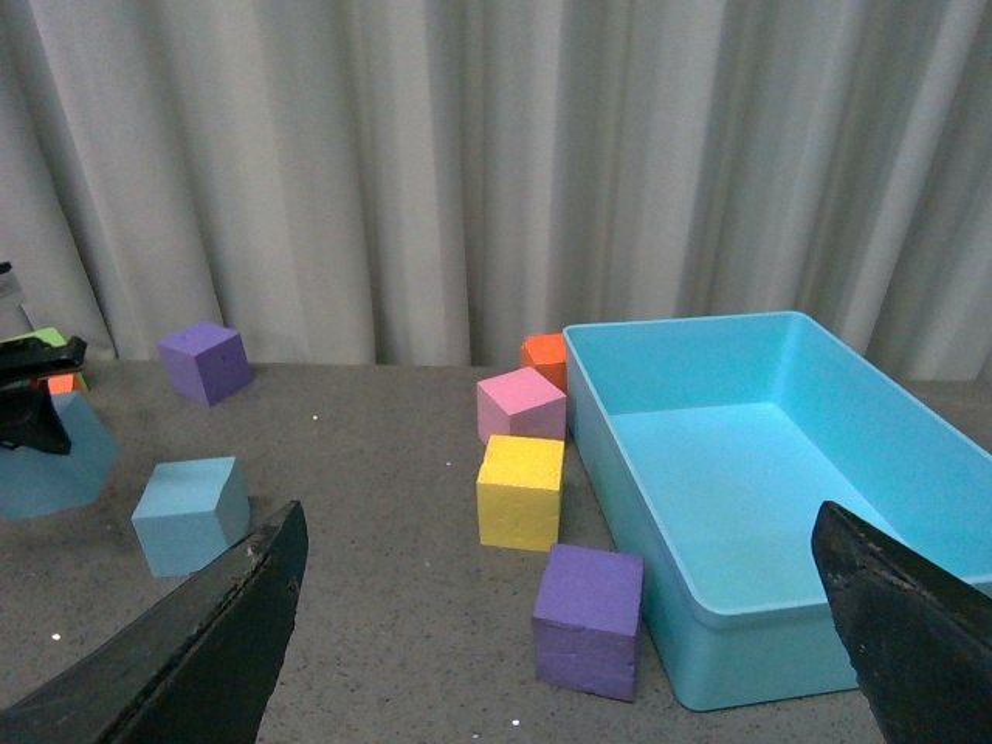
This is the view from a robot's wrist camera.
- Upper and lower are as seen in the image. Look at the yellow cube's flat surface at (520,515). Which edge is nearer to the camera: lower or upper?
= Upper.
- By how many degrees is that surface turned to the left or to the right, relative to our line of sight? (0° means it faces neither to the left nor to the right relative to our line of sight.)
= Left by 11°.
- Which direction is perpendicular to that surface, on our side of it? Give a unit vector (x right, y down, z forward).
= (-0.17, 0.51, -0.85)
